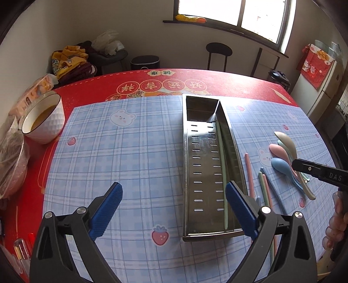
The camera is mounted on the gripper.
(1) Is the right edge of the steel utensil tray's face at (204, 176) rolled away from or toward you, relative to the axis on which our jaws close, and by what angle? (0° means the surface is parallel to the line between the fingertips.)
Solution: Away by 2 degrees.
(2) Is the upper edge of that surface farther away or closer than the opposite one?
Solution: Farther away.
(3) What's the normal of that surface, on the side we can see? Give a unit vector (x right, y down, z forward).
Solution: x=0.05, y=-0.61, z=-0.79
